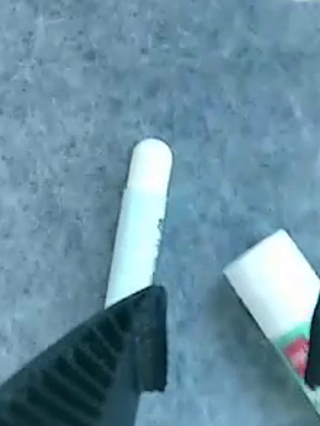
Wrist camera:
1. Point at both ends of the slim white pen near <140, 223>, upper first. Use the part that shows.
<155, 139> and <125, 309>
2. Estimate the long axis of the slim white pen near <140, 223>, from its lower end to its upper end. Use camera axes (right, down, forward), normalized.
(0.17, -0.98, 0.08)
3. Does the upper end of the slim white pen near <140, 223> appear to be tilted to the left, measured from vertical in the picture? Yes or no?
no
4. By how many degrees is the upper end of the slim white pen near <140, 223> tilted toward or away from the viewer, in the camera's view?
away from the viewer by 4 degrees
